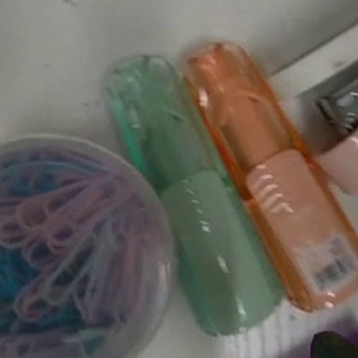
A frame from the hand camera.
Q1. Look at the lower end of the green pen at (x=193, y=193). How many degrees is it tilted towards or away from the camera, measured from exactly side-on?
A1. away from the camera by 1 deg

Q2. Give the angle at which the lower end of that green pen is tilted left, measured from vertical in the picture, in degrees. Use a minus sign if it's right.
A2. -24

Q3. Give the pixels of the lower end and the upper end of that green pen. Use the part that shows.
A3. (x=252, y=326) and (x=133, y=56)

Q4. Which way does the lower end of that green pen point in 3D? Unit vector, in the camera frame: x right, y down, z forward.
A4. (0.41, 0.91, -0.01)

